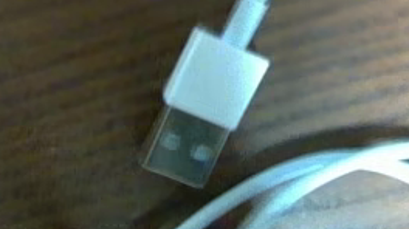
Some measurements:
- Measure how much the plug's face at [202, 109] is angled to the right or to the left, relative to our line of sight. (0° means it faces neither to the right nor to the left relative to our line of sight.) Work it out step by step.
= Normal (right, down, forward): [0.19, 0.26, -0.95]
Result: Right by 11 deg.
